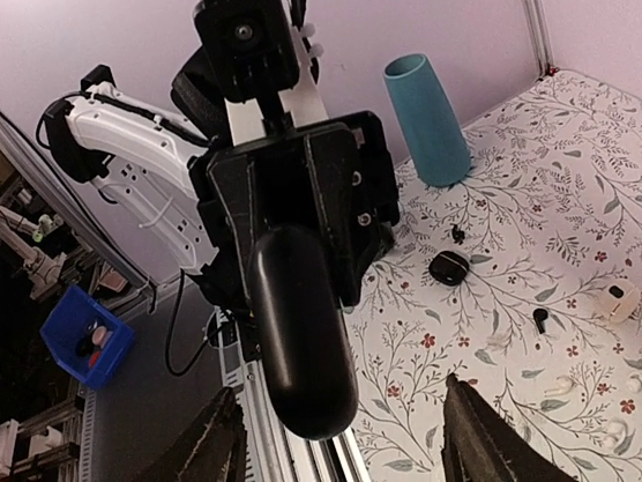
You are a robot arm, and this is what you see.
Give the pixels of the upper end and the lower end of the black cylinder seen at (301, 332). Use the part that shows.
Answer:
(282, 226) and (323, 438)
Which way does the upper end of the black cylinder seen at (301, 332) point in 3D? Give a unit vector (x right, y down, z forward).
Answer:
x=-0.19, y=-0.92, z=0.35
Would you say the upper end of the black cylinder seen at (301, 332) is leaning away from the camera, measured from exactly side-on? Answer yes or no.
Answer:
yes
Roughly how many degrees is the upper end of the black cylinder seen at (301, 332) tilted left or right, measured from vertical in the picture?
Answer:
left by 11°
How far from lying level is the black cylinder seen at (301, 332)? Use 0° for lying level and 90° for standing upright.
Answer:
26°
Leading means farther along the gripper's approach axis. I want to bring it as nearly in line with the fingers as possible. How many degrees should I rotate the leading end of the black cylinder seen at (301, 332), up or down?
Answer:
turn it down by 39°
